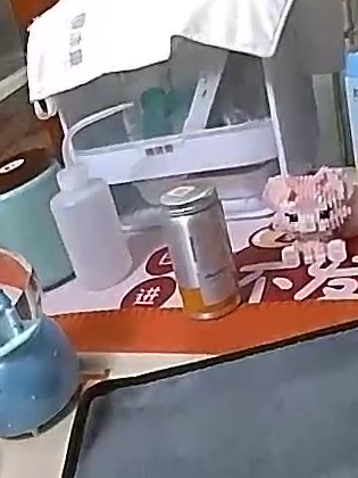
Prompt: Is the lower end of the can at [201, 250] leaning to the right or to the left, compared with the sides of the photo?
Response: Right

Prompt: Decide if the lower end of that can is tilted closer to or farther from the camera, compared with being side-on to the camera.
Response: Farther

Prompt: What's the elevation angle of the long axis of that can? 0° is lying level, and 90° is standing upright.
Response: 82 deg

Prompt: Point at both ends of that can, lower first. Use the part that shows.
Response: [216, 317] and [187, 182]

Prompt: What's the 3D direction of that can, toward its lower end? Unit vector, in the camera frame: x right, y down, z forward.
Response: [0.23, 0.92, 0.32]

